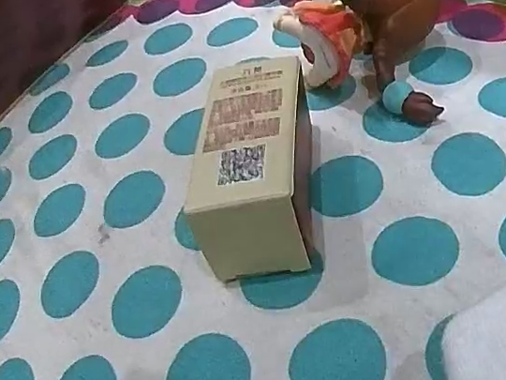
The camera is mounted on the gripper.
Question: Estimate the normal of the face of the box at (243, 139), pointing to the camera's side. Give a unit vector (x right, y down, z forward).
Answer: [-0.26, -0.69, -0.68]

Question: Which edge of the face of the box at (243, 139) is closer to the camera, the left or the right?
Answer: the right edge

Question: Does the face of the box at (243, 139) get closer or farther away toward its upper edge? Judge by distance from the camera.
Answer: farther away

